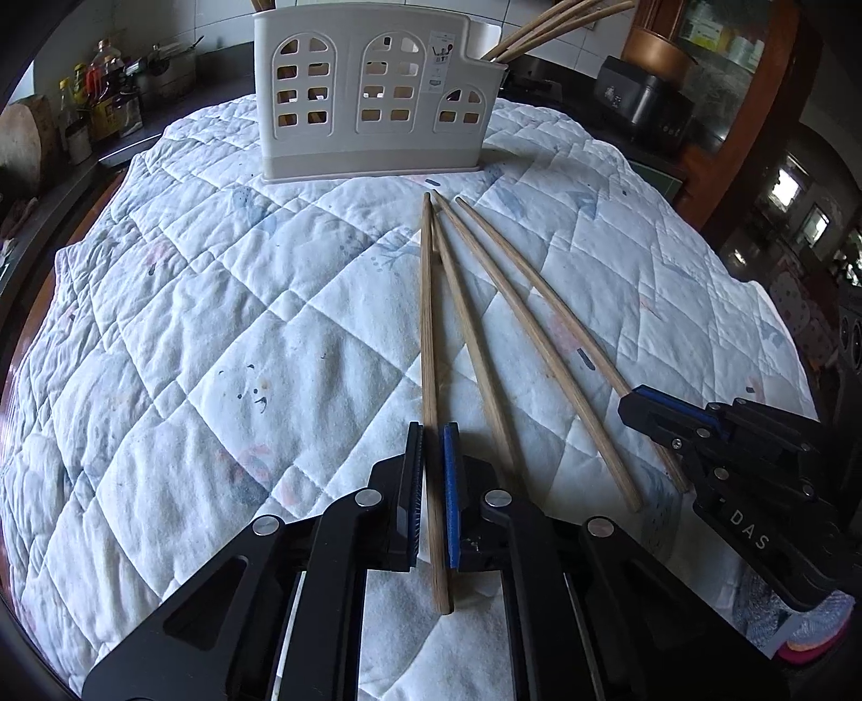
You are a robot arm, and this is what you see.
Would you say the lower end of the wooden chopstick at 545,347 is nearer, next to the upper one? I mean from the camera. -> yes
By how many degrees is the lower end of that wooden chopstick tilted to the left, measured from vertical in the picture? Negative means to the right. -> -33
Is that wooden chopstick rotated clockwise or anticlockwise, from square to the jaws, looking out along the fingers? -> anticlockwise
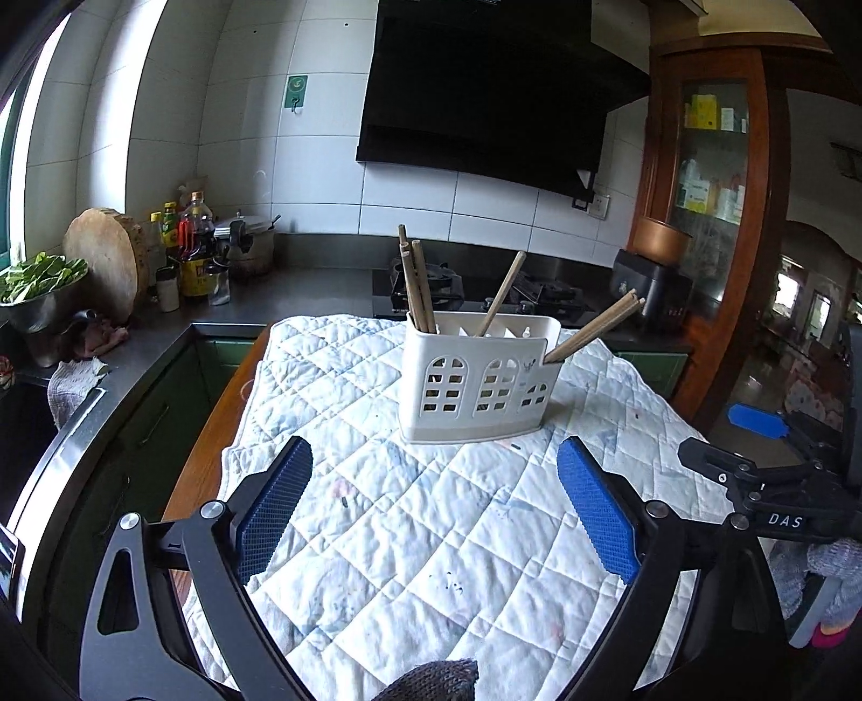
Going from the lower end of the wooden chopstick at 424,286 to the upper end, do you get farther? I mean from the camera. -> no
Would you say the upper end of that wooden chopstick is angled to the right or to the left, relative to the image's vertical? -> left
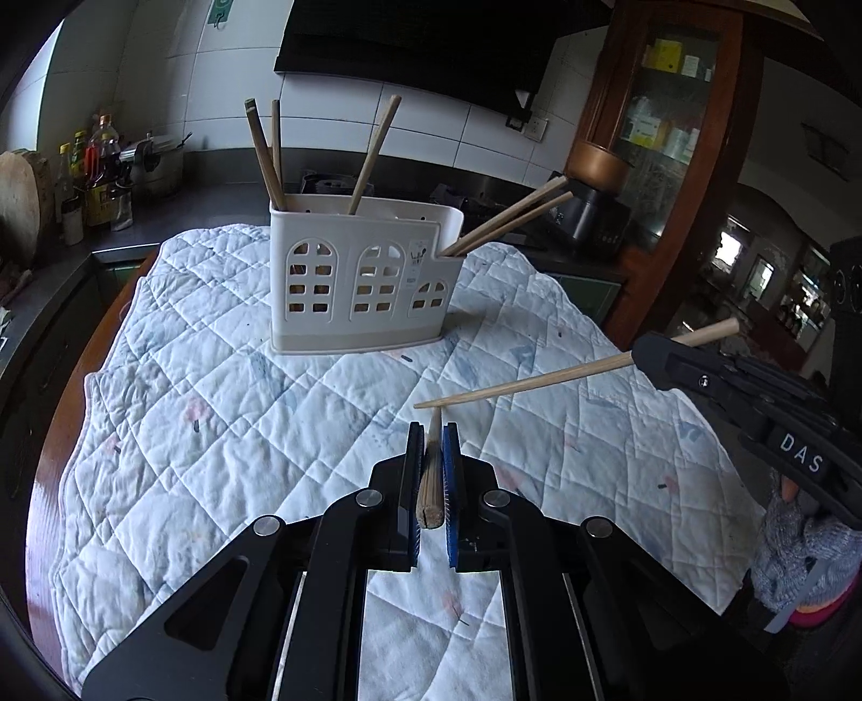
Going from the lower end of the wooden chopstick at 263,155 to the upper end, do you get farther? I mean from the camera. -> no
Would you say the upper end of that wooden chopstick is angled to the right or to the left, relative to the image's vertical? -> left
